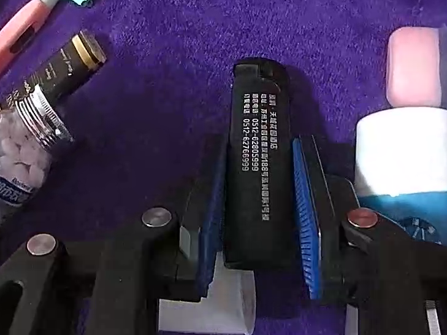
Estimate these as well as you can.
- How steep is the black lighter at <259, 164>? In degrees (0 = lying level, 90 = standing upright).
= 1°.
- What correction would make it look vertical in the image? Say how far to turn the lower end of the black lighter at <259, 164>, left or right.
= Turn it right by 1°.
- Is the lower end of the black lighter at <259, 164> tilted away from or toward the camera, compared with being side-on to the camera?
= Toward.
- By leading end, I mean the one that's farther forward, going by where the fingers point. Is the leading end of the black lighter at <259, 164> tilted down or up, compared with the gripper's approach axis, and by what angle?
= Up by 45°.
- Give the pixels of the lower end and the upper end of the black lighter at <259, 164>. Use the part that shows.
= <258, 270> and <260, 58>
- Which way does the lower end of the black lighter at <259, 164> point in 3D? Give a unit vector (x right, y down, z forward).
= (-0.05, 0.98, -0.21)
